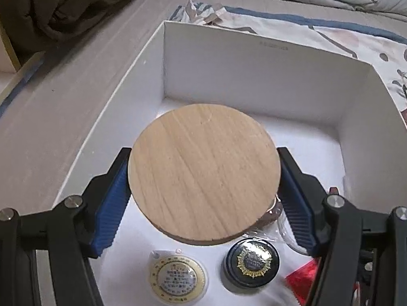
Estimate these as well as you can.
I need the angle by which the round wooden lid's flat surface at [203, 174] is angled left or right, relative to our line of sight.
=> Left by 1°.
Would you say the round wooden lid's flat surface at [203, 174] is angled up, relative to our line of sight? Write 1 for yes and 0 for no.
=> 1
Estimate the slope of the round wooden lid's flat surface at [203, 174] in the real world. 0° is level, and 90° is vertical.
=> 4°.
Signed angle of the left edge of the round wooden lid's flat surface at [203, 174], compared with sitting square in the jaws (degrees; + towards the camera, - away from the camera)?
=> -2
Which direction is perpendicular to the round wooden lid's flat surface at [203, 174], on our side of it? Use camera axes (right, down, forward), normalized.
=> x=-0.02, y=-0.50, z=-0.87
